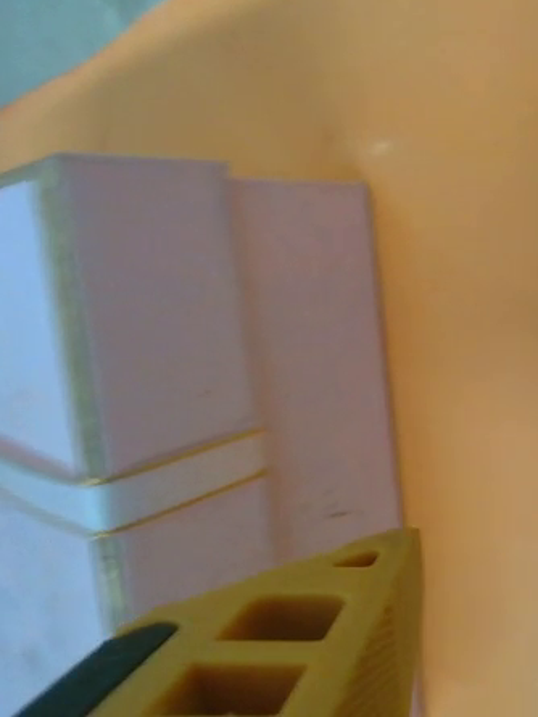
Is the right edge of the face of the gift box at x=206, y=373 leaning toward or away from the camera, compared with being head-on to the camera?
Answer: Away.
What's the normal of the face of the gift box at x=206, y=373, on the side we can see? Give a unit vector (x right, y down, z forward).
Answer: [0.58, 0.01, -0.81]
